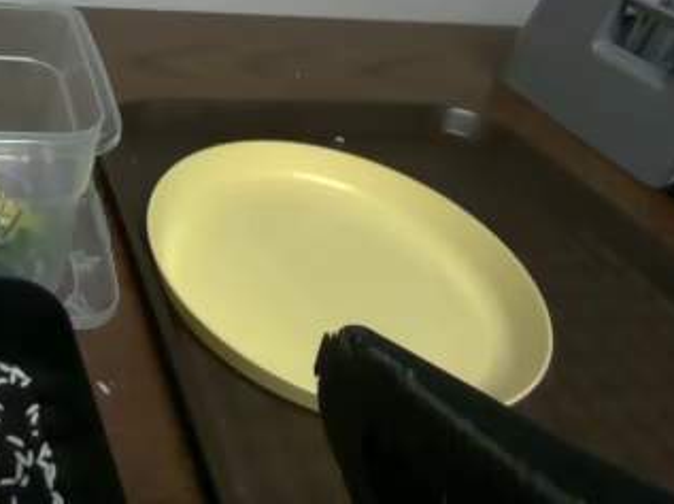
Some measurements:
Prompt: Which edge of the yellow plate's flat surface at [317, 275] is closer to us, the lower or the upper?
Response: Lower

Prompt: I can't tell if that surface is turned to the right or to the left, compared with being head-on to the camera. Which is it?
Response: Right

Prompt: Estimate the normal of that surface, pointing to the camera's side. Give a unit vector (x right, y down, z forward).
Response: (0.33, -0.73, -0.60)

